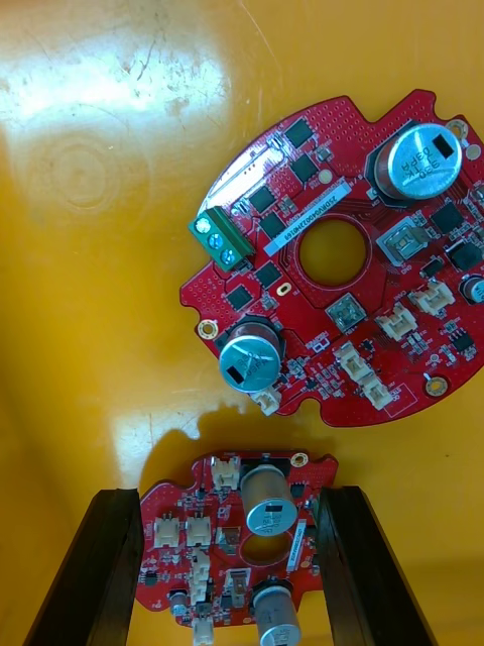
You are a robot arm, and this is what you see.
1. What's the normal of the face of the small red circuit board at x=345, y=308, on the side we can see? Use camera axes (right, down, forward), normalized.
x=-0.09, y=0.25, z=-0.96
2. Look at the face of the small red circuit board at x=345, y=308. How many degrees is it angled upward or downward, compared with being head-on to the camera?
13° down.
